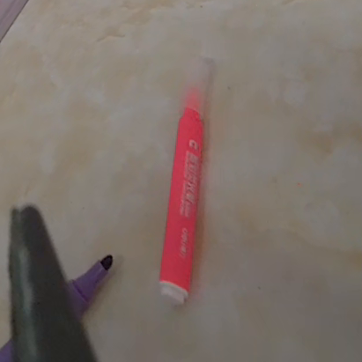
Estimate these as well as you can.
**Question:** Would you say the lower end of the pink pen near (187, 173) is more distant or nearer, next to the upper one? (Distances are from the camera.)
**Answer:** nearer

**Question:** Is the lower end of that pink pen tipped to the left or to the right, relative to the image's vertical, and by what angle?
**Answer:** to the left by 6°

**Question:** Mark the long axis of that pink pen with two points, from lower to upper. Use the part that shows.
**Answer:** (172, 303) and (200, 57)

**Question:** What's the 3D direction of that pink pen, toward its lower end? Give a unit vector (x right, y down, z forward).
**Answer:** [-0.17, 0.84, -0.51]

